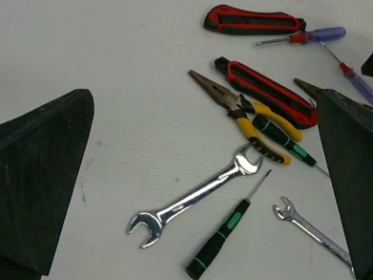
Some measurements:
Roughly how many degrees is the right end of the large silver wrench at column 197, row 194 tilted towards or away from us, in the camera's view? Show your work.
Ends: right column 258, row 152; left column 130, row 239
Axis, left to right (right, down, forward): x=0.81, y=-0.46, z=0.35
Result: 19° away from us
